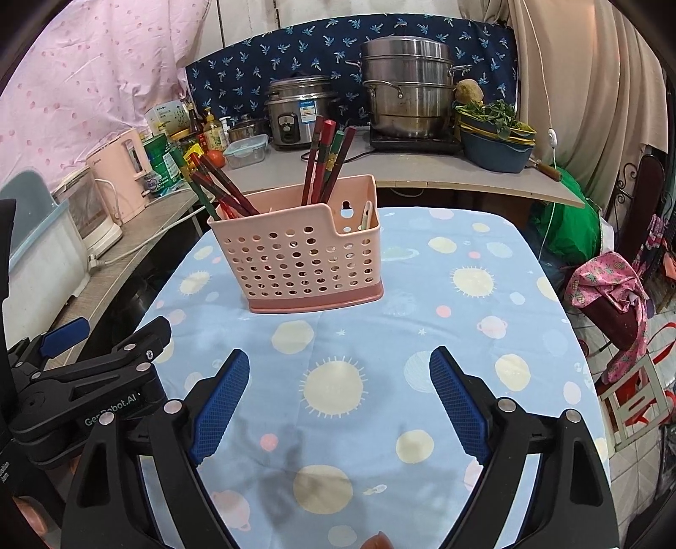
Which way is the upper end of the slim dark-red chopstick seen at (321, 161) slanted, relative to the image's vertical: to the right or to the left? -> Right
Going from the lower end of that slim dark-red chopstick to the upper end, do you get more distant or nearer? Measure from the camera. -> Nearer
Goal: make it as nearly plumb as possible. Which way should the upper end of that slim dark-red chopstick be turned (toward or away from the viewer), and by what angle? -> Turn it away from the viewer by 24 deg
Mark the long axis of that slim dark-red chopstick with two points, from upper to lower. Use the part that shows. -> (330, 120) and (314, 203)
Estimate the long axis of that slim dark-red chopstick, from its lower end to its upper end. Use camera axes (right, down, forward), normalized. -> x=0.18, y=-0.44, z=-0.88
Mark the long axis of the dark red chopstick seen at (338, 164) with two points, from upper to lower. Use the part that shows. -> (353, 127) and (323, 202)
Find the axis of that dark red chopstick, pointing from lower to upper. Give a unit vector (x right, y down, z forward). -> x=0.33, y=-0.63, z=-0.71
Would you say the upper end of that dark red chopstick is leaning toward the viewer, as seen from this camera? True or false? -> True
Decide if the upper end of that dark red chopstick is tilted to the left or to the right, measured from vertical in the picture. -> Right
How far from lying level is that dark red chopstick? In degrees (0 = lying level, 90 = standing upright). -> 63 deg
